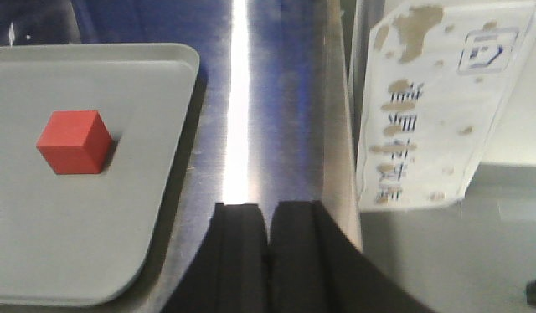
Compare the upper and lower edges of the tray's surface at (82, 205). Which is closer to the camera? lower
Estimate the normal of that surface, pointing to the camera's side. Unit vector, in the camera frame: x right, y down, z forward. (-0.05, -0.63, -0.77)
